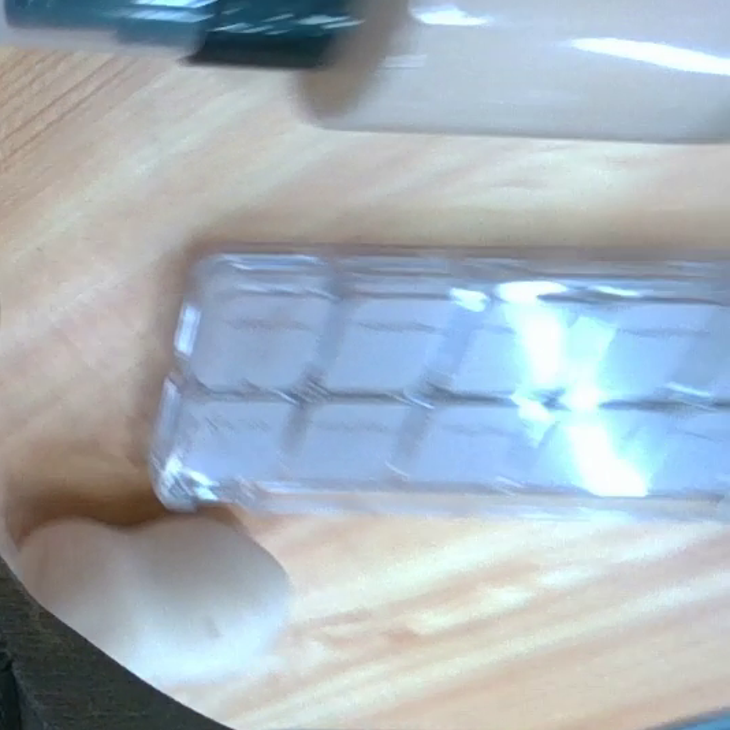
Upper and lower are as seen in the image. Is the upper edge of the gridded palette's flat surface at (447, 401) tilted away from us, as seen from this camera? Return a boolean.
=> false
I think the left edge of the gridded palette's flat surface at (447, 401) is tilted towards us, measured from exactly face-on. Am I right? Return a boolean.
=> true
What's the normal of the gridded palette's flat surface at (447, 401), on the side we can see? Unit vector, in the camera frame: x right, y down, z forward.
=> (0.35, 0.54, -0.77)
